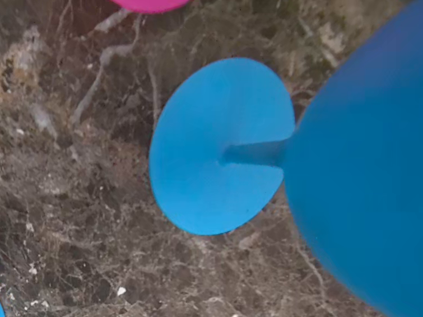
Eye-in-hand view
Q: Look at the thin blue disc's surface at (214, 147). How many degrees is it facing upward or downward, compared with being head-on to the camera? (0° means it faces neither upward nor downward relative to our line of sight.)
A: downward by 1 deg
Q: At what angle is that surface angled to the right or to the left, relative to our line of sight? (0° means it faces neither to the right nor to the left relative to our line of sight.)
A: to the right by 28 deg
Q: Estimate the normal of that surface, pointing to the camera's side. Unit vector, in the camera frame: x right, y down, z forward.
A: x=0.47, y=0.04, z=-0.88
